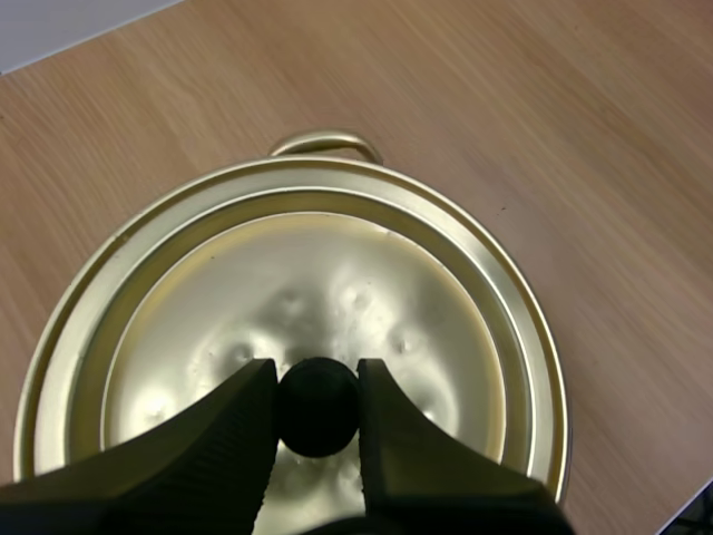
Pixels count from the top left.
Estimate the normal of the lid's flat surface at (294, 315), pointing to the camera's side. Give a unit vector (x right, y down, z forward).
x=0.10, y=-0.18, z=-0.98
